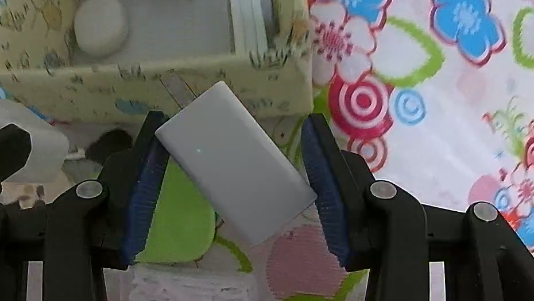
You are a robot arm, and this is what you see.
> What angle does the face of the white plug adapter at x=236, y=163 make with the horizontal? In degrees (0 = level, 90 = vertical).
10 degrees.
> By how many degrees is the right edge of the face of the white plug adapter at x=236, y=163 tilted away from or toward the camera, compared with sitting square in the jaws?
3 degrees toward.
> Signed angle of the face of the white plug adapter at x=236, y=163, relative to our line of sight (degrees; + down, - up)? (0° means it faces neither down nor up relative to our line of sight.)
2
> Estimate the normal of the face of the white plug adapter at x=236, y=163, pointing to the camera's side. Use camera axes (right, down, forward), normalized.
(0.04, 0.00, -1.00)
